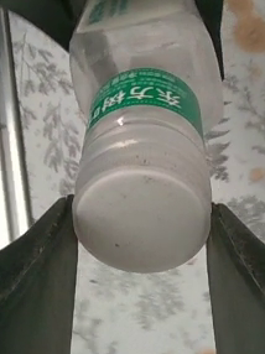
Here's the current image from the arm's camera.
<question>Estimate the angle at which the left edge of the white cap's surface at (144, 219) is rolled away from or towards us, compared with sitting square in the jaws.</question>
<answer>away from us by 2°</answer>
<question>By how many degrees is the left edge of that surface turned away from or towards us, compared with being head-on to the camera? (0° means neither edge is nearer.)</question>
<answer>away from us by 3°</answer>
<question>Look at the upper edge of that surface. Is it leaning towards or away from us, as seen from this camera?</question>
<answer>towards us</answer>
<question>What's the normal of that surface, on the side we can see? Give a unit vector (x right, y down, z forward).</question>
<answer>x=-0.07, y=0.50, z=-0.86</answer>
